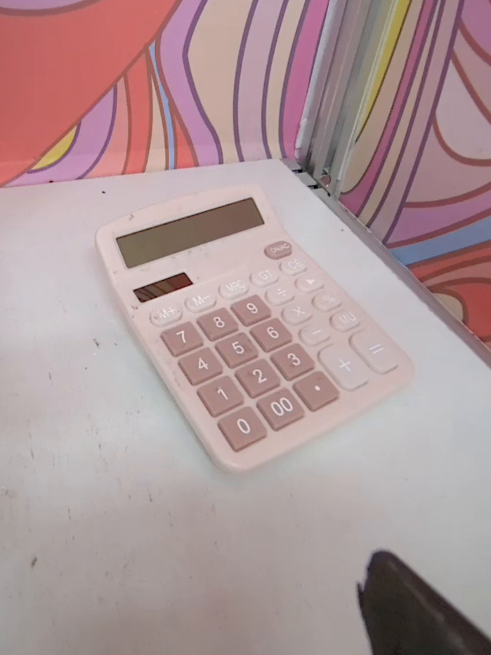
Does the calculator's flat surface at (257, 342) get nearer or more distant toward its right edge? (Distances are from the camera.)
More distant.
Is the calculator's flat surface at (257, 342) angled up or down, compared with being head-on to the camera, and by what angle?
Up by 39 deg.
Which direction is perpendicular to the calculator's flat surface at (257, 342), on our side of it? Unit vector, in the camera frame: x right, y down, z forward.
[0.24, -0.63, -0.74]
